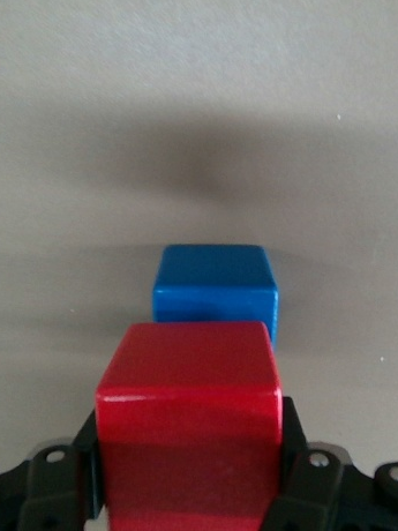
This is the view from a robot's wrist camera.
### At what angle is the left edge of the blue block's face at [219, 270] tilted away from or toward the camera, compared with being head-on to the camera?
4° toward

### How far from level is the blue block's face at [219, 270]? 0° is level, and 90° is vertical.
88°

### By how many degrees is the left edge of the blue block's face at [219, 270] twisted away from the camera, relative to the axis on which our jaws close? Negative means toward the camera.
-3

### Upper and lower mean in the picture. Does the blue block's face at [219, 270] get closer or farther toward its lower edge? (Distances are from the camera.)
Closer

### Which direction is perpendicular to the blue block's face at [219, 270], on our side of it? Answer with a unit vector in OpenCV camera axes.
(0.01, -0.91, -0.42)

